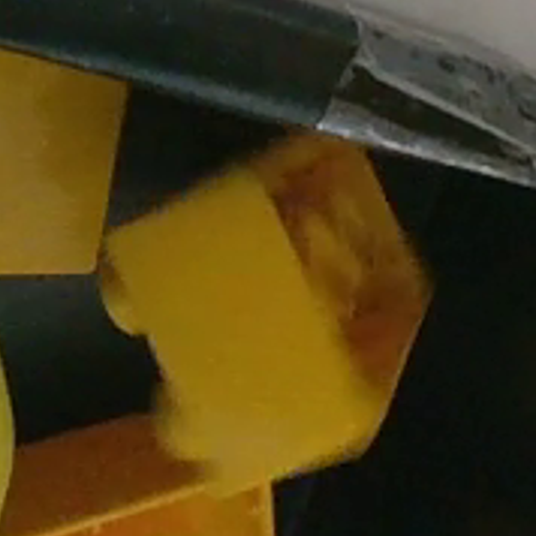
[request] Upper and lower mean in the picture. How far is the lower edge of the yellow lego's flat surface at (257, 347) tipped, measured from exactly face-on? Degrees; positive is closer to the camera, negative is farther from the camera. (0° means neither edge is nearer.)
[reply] -25
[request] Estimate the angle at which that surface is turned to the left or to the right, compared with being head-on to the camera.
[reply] to the right by 10°
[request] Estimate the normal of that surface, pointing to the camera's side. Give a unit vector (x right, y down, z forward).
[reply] [0.16, 0.36, -0.92]
